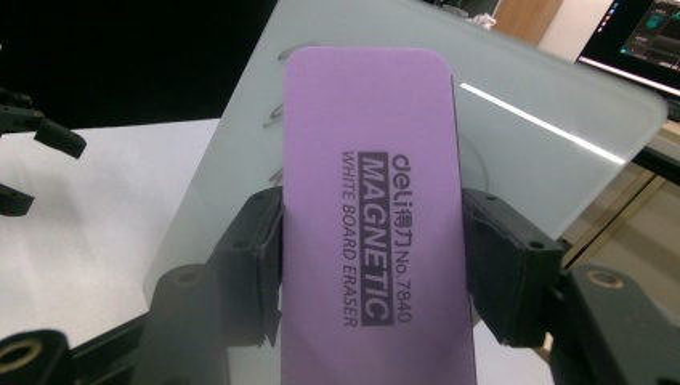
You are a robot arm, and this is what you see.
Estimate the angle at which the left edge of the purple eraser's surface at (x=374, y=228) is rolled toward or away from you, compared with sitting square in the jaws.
1 degree away from me
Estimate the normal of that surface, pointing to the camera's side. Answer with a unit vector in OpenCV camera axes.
x=-0.02, y=-0.13, z=-0.99
